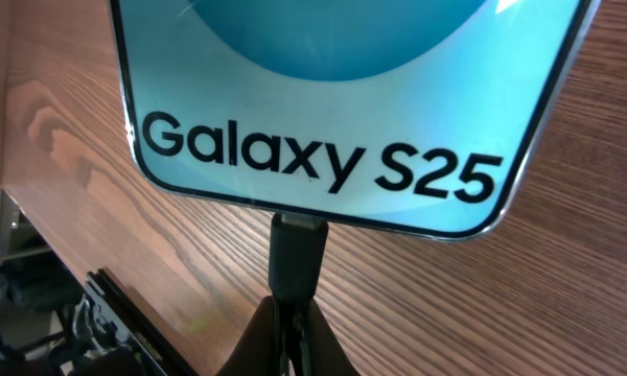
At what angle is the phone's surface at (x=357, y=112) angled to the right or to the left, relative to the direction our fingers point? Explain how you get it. Normal (right, down, forward): [-0.15, 0.41, -0.90]
Fingers: [-0.06, -0.42, 0.91]
Result: To the left by 12°.
